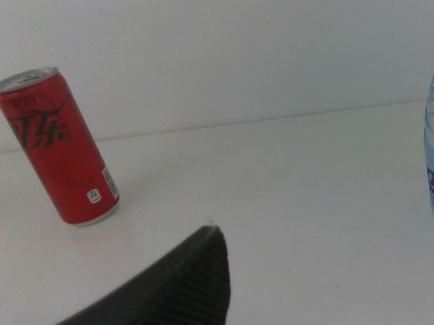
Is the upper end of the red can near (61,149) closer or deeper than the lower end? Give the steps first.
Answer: Ends: upper (24,72); lower (97,221)
Axis, lower to upper (right, down, forward): (-0.31, -0.87, -0.39)
Result: Closer.
